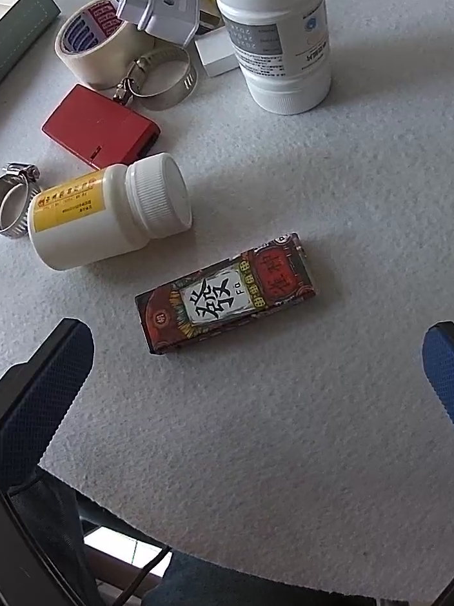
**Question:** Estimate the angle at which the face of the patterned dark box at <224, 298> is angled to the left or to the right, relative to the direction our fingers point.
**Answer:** 15 degrees left

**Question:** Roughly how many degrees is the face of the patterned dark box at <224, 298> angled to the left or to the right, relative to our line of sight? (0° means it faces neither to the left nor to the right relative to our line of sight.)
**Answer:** 16 degrees left

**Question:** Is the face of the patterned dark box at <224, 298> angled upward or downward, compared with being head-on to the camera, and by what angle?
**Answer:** 9 degrees up

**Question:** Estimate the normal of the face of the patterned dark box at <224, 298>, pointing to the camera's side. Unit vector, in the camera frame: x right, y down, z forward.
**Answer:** [-0.27, -0.15, -0.95]

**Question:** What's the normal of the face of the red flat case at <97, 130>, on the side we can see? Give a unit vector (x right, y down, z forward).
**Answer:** [-0.28, -0.14, -0.95]

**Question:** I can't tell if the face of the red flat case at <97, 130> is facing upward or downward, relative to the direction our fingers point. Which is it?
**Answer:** up

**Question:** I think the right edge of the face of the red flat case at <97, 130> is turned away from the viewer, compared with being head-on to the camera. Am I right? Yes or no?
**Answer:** no

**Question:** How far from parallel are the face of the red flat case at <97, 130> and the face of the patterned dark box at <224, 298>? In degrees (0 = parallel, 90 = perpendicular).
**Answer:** 1 degree

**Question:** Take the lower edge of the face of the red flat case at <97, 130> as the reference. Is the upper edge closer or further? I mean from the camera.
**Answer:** further

